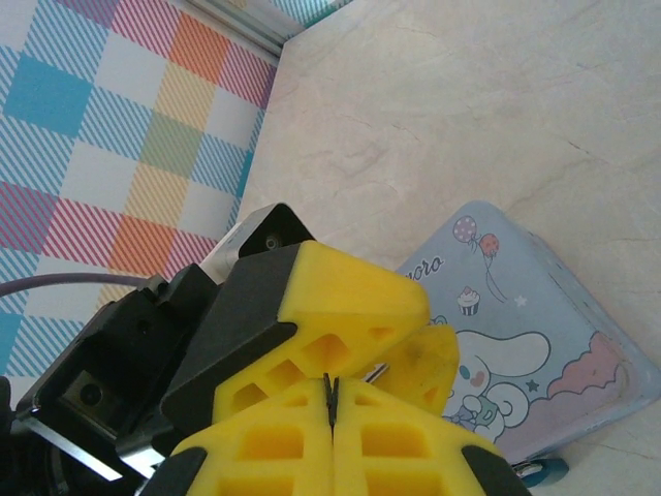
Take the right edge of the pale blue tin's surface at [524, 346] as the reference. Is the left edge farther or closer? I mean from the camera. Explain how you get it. Normal (right, down, forward): (-0.75, -0.23, -0.62)
Result: farther
